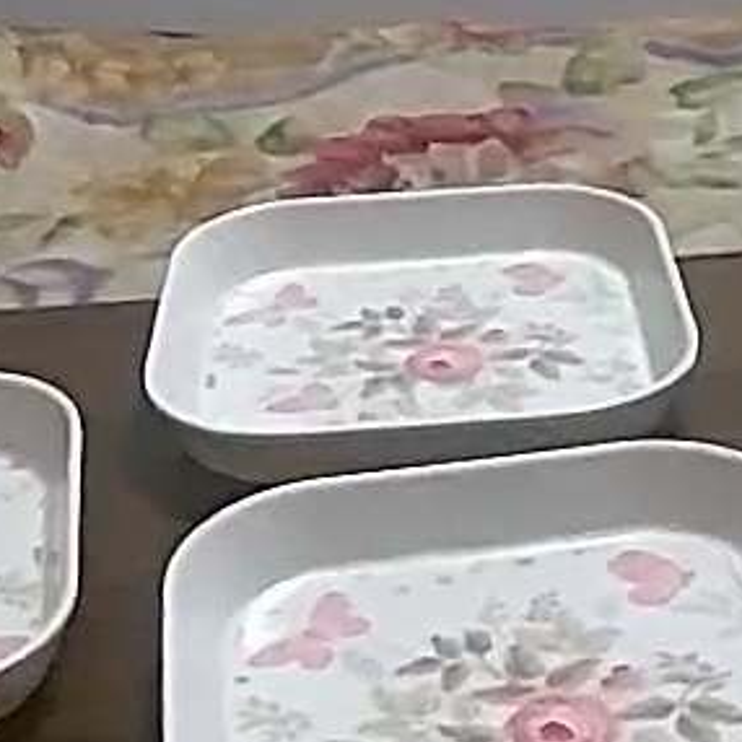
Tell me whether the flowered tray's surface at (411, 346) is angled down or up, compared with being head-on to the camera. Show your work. Normal (right, down, forward): [-0.10, -0.86, -0.50]
Result: Up.
